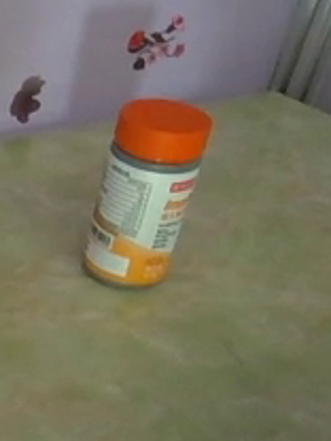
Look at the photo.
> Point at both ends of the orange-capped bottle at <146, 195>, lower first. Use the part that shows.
<121, 287> and <172, 100>
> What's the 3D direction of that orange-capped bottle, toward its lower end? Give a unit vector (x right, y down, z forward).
(-0.22, 0.87, 0.43)
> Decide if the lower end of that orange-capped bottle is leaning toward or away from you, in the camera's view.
Away from me
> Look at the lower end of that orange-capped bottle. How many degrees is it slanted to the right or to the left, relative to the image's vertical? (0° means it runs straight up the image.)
15 deg to the left
